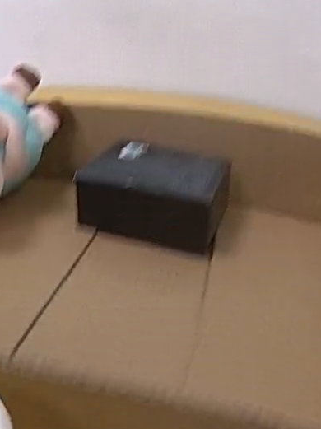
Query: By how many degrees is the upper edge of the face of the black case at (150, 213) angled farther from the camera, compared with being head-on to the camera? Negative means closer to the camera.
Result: -23
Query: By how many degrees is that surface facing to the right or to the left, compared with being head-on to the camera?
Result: 17 degrees left
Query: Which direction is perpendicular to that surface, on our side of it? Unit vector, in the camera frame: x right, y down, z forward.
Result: x=-0.26, y=0.37, z=-0.89
